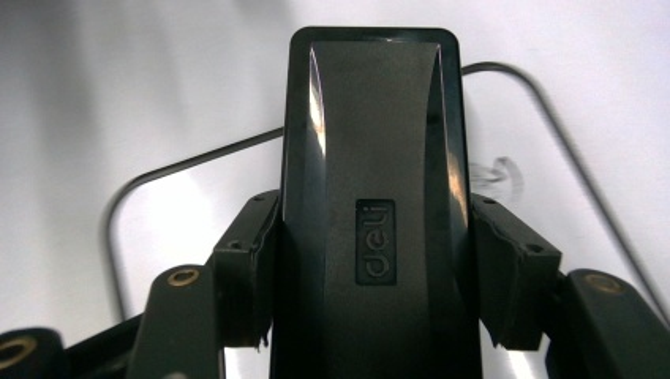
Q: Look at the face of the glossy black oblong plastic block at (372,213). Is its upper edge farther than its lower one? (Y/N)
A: Y
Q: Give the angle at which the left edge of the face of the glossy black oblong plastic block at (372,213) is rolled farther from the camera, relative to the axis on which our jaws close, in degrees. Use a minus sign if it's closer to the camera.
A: 3
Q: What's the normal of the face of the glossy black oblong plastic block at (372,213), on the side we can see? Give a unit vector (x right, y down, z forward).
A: x=-0.04, y=-0.23, z=-0.97
